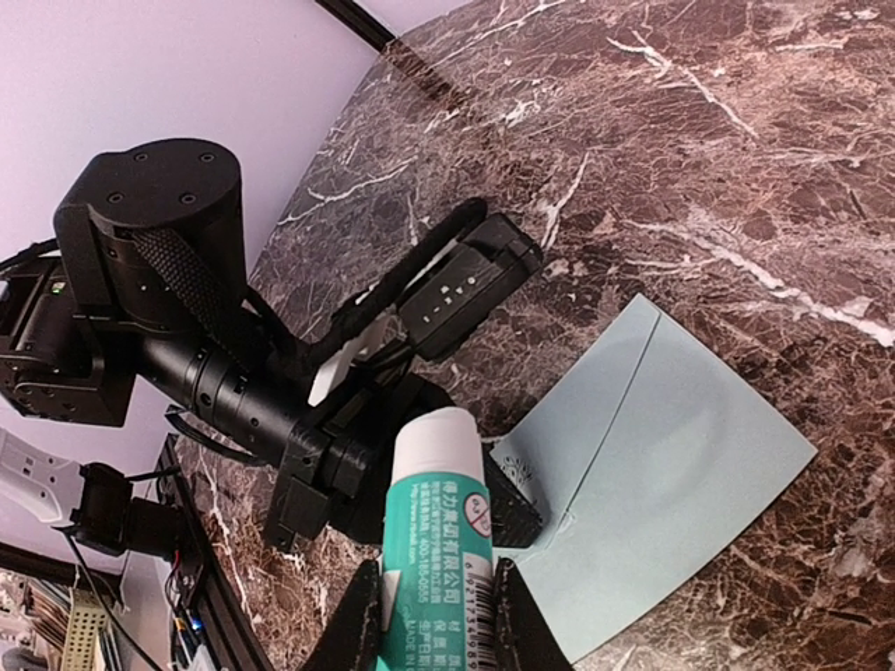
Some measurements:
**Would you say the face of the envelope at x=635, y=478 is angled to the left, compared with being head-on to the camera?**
yes

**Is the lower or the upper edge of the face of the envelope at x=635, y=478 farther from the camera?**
upper

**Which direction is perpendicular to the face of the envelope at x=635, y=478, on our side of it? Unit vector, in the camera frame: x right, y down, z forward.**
[-0.65, -0.39, -0.65]

